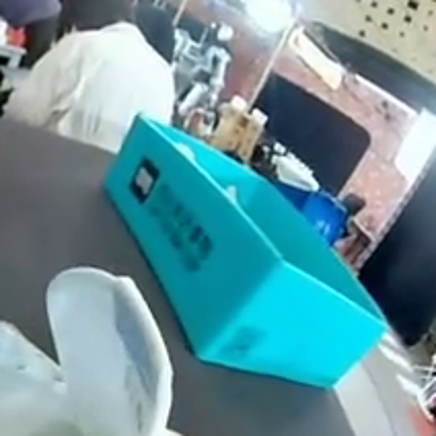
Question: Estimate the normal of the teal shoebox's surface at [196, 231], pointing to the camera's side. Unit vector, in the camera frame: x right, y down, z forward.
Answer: [-0.68, -0.30, -0.67]

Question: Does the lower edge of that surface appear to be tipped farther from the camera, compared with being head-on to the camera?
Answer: No.

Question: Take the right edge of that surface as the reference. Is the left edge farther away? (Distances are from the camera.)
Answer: Yes.

